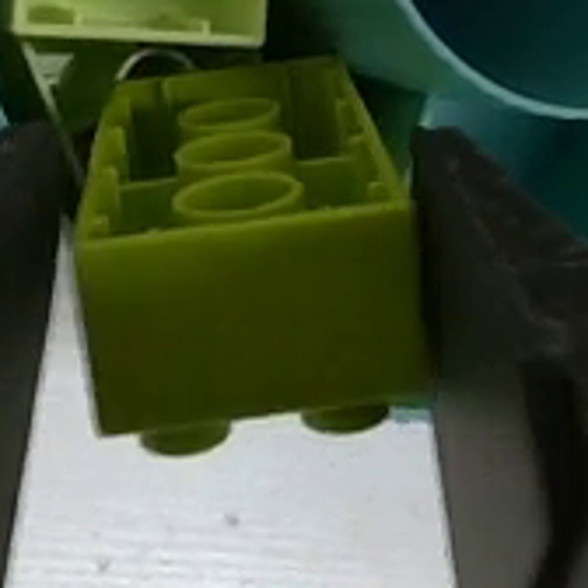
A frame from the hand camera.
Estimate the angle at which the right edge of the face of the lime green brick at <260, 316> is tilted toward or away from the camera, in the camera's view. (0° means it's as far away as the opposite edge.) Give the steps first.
Normal (right, down, forward): x=0.07, y=0.26, z=-0.96
Result: 3° away from the camera
